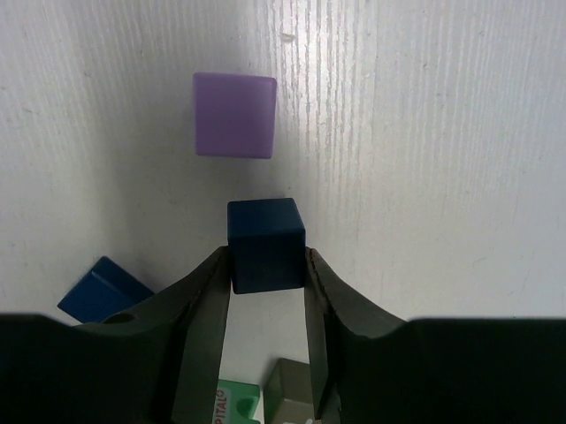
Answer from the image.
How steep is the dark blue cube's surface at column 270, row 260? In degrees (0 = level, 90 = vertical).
5°
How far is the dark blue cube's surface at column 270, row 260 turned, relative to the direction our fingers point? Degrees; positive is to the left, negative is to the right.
-9
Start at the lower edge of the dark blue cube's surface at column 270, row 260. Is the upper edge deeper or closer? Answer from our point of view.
Closer
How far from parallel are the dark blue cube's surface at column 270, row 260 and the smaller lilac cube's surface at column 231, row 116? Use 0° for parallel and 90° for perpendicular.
4°
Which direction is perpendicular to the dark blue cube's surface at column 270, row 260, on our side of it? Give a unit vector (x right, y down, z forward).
(0.14, 0.41, -0.90)
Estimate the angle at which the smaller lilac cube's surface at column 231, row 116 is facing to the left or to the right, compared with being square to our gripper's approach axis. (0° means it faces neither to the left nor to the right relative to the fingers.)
To the right by 7°
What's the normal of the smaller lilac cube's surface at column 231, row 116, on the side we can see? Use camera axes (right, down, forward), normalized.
(0.11, 0.35, -0.93)
